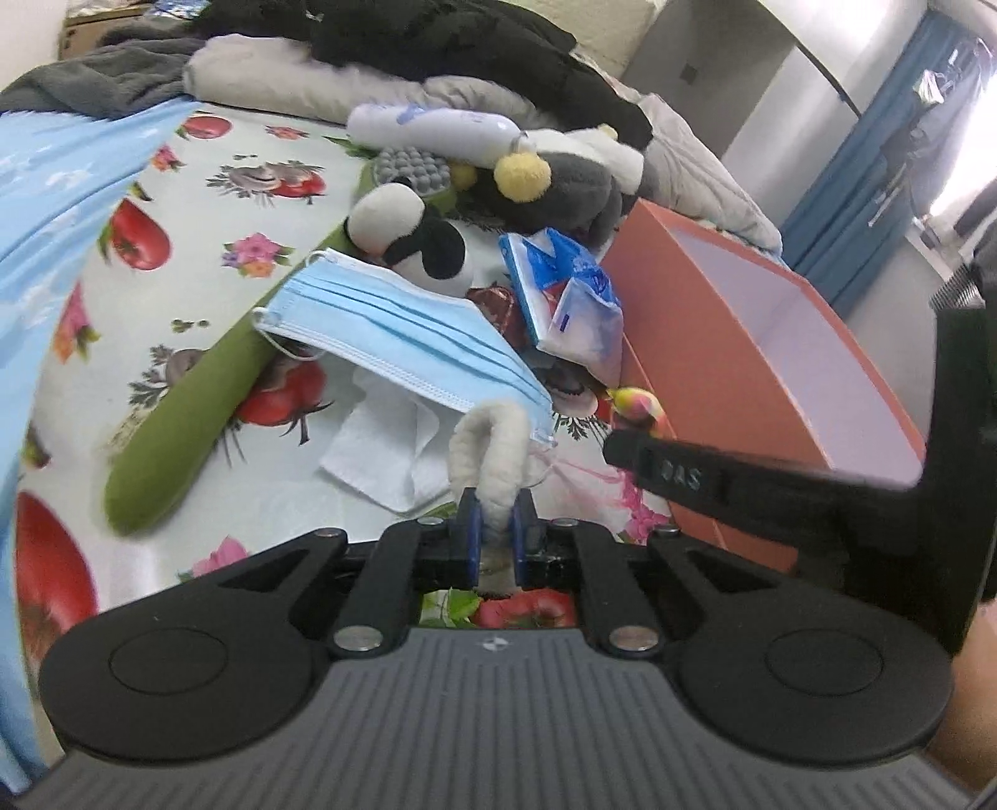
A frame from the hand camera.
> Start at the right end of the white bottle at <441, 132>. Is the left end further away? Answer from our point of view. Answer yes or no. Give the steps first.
Ends: left <346, 123>; right <535, 148>
Axis, right to left (right, down, forward): x=-0.89, y=-0.37, z=0.26
Result: Yes.
